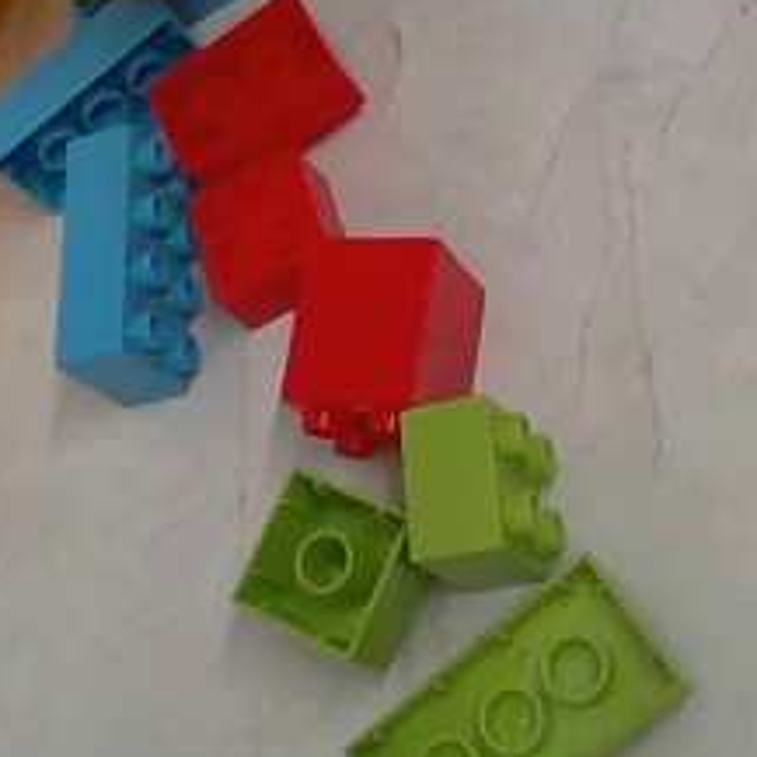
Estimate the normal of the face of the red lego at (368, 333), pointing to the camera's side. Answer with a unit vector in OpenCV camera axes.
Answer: (-0.37, -0.31, -0.87)
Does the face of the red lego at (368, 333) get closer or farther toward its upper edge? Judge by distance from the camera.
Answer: Farther
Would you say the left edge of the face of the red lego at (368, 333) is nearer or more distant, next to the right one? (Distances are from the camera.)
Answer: More distant
